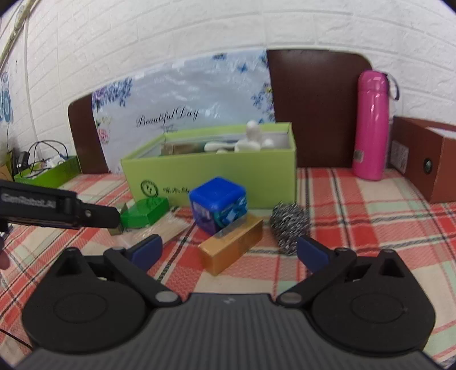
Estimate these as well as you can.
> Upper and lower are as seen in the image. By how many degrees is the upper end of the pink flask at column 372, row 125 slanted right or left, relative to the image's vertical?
2° right
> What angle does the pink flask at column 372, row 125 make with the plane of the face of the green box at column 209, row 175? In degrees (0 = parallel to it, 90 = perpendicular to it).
15°
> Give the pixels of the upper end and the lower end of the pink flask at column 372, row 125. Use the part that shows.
column 371, row 70 and column 366, row 179
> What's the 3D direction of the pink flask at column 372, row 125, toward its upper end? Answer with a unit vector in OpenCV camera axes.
(0.00, -0.96, -0.28)
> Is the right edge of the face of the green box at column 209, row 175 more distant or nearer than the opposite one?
Nearer
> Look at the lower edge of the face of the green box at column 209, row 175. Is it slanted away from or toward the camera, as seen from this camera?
Away
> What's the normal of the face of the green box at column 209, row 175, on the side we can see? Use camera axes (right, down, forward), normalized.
(-0.23, 0.50, -0.83)
